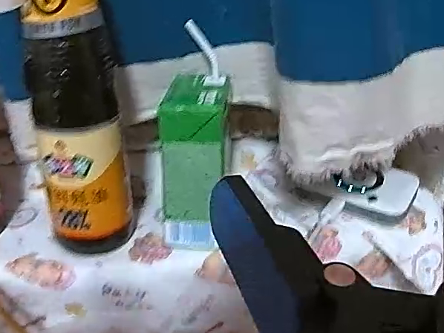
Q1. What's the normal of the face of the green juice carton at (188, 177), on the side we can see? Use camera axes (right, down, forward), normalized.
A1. (-0.06, 0.48, -0.88)

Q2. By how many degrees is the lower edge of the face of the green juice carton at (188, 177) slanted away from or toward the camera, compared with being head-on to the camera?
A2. Away from the camera by 30 deg

